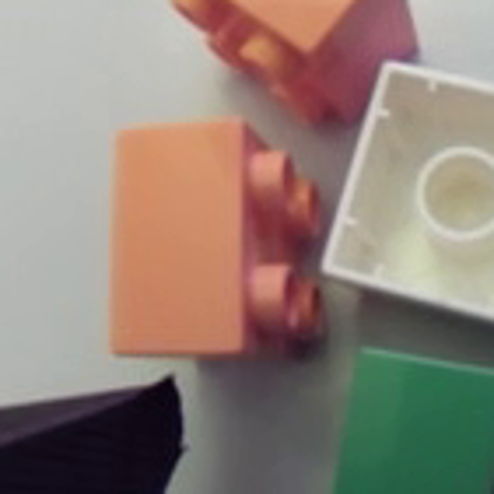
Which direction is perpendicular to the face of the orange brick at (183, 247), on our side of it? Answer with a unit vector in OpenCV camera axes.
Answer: x=-0.29, y=-0.16, z=-0.94
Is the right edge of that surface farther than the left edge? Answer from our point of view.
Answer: No.
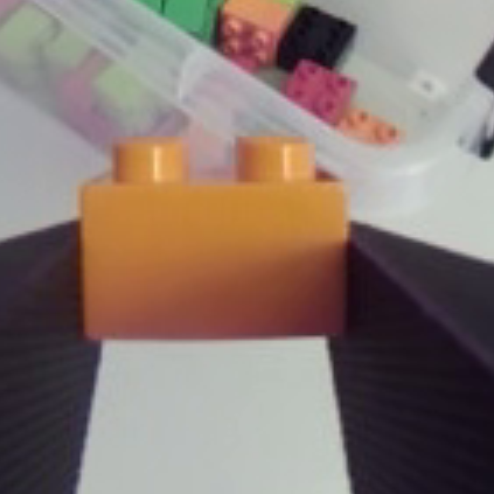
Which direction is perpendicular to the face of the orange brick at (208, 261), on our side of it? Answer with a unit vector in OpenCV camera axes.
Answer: x=0.02, y=0.21, z=-0.98
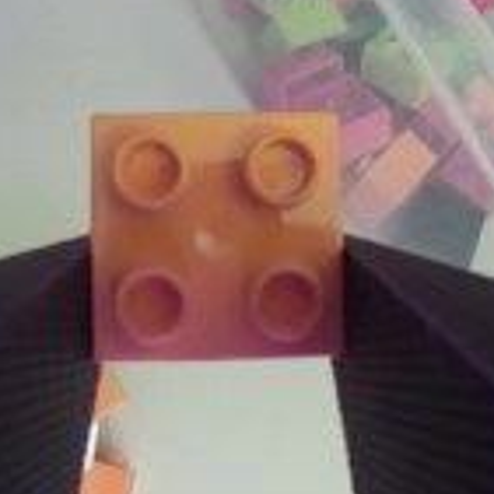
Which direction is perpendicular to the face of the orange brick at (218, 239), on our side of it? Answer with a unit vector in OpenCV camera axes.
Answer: x=0.03, y=0.08, z=-1.00
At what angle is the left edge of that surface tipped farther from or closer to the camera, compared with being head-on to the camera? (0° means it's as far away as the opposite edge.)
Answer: 0 deg.
